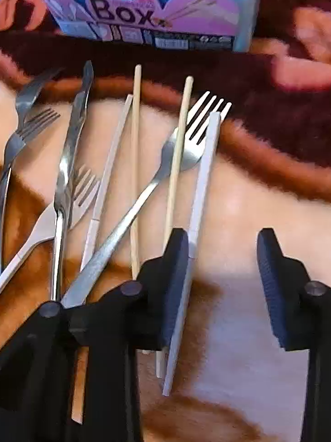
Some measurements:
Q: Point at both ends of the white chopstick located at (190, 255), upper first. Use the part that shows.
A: (216, 111) and (168, 396)
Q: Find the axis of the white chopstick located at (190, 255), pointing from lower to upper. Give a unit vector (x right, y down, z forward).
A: x=0.20, y=-0.97, z=0.13
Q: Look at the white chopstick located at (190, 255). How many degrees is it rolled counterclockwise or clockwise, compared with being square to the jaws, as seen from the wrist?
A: 10 degrees CW
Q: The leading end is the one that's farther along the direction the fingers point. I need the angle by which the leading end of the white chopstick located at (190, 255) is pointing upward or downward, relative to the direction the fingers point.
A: 55 degrees up
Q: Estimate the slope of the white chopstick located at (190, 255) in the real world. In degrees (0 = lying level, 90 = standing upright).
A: 0 degrees
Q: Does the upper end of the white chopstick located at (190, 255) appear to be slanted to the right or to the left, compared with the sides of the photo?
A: right
